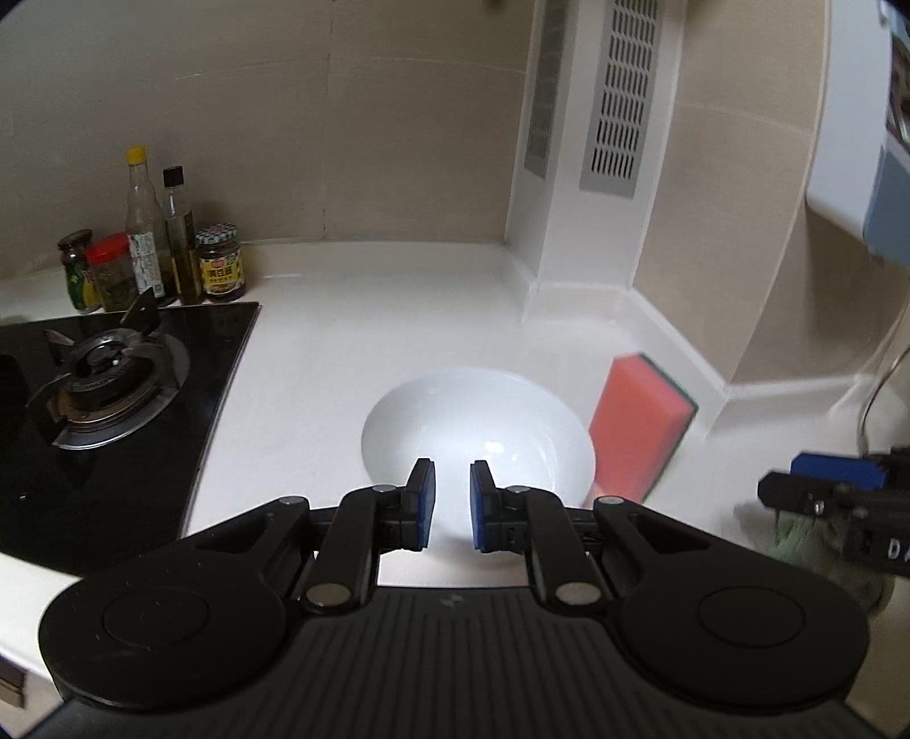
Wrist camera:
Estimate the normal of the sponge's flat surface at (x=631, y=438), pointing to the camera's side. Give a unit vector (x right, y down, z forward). (-0.88, 0.07, -0.46)
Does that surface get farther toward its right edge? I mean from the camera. no
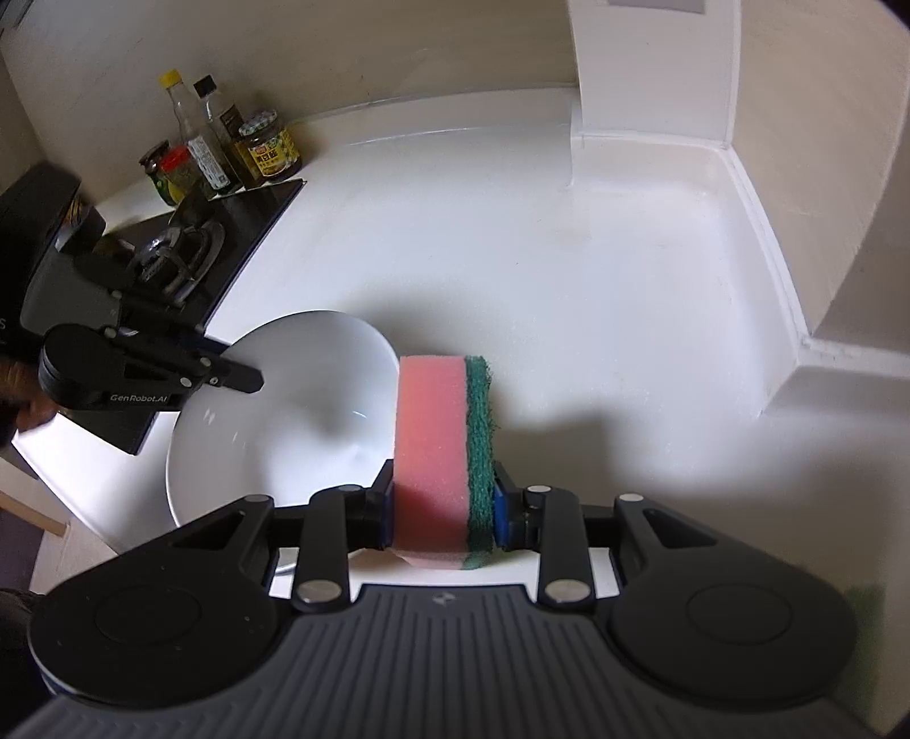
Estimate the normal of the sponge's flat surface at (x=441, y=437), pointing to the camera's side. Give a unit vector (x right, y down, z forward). (-0.01, -0.51, -0.86)
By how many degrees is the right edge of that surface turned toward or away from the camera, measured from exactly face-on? 3° toward
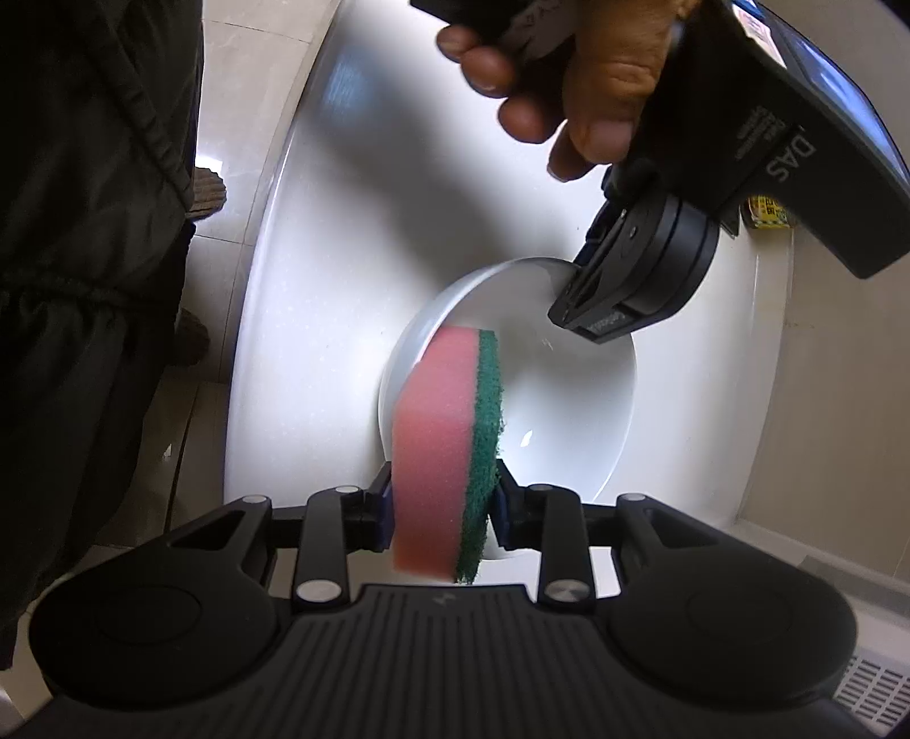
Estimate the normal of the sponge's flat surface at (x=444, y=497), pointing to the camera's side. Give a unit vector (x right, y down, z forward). (-0.10, 0.15, -0.98)
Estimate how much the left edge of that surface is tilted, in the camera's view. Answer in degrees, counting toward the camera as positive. -8
